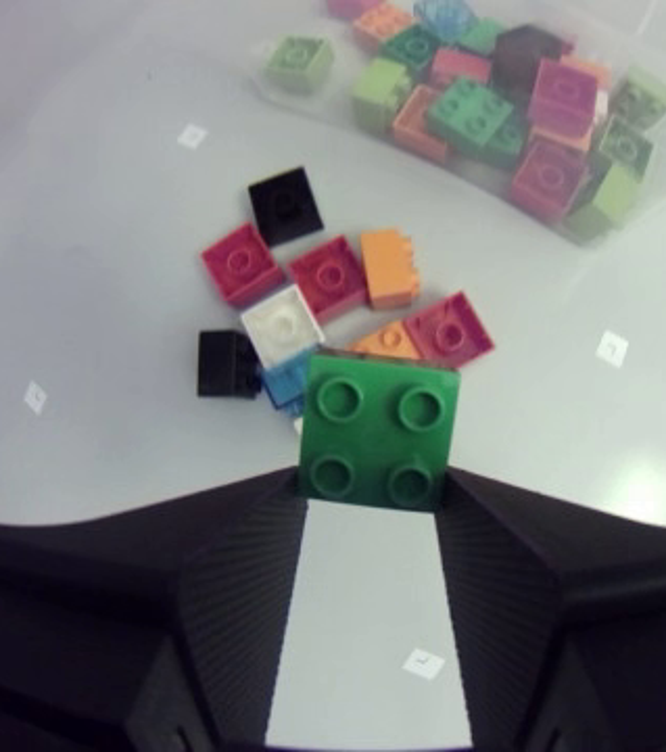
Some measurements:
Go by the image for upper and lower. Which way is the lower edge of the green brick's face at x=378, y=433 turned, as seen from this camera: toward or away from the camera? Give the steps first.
Normal (right, down, forward): [-0.09, 0.13, -0.99]
Result: Away from the camera.
